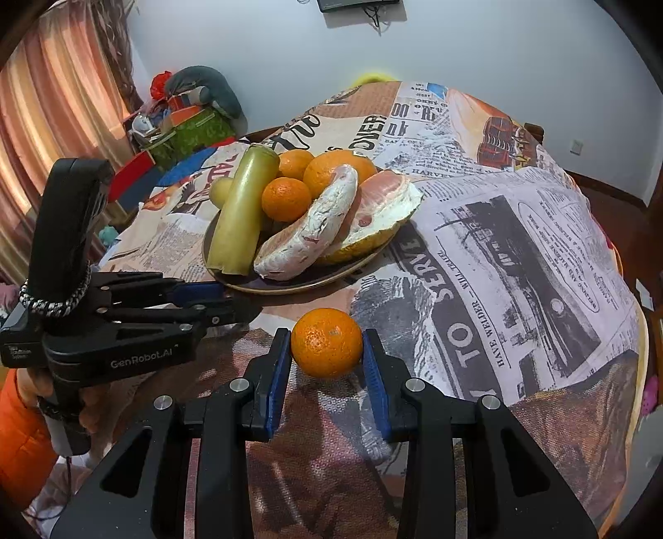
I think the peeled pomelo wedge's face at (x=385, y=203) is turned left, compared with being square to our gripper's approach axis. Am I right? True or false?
true
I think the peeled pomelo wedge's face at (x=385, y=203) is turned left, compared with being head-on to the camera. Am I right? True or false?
true
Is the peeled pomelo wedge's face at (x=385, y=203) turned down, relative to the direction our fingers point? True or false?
false
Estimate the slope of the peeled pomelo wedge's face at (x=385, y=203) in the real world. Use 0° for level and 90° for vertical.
17°
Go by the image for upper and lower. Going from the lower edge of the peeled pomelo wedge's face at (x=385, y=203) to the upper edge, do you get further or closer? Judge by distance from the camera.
further
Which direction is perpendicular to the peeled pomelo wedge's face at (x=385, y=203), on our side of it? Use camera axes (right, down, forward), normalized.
(-0.31, -0.43, -0.85)
